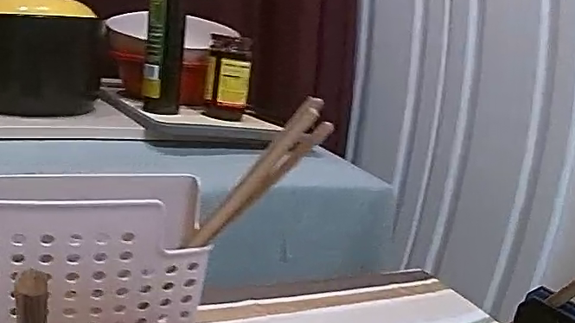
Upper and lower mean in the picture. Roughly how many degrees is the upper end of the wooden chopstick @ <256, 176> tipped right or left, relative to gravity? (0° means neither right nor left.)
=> right by 30 deg
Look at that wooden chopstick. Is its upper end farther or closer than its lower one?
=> closer
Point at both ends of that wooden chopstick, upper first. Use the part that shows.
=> <319, 98> and <190, 252>
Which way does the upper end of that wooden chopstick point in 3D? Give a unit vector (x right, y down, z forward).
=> [0.64, -0.73, -0.26]
